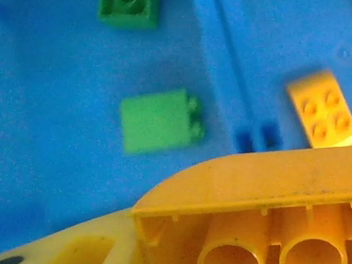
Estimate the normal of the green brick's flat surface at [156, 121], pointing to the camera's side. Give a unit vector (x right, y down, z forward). [-0.25, -0.05, -0.97]
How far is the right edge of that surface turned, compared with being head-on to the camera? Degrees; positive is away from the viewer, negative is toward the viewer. -17
